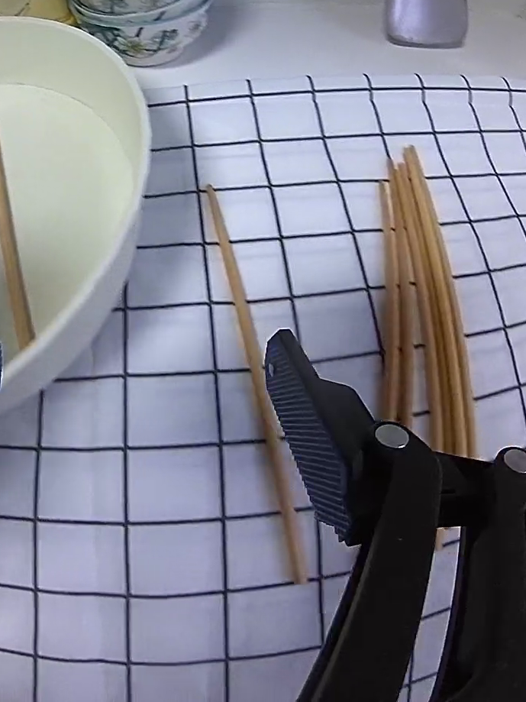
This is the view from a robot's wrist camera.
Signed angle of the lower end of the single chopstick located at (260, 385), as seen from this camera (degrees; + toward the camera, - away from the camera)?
14
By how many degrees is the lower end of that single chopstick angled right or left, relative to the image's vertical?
Right by 13 deg.
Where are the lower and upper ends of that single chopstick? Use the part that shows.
(299, 584) and (208, 184)
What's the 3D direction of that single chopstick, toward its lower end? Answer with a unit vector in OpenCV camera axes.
[0.24, 0.93, -0.26]
